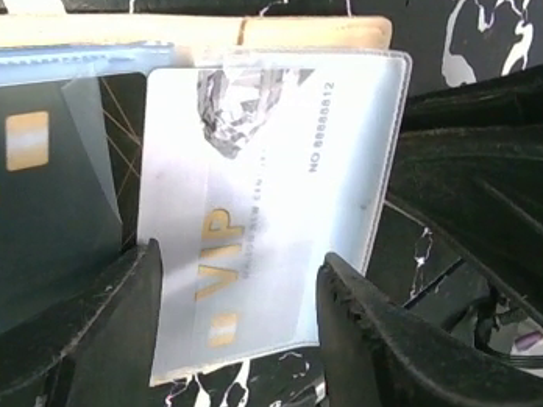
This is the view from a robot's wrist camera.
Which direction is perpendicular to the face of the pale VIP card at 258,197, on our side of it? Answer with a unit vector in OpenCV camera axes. [0.54, 0.44, -0.72]
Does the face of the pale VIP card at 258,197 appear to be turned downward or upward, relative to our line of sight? down
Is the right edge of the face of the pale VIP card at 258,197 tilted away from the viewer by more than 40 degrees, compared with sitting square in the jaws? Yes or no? no
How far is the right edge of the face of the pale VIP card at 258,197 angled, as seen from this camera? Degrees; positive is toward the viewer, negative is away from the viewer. -35
